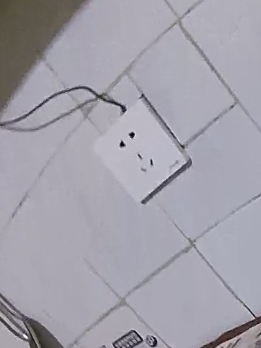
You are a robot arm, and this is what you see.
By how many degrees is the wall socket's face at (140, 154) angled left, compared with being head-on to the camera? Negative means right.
32

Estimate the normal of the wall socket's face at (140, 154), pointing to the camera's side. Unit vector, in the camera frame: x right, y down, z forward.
x=-0.51, y=0.39, z=-0.77

